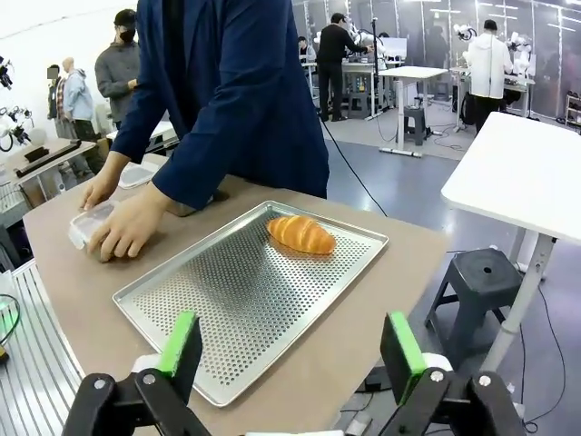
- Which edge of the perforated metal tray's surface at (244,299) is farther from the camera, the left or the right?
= Left
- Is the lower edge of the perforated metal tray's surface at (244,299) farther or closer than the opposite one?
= Closer
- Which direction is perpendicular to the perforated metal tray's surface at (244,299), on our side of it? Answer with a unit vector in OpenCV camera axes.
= x=-0.10, y=-0.86, z=-0.50
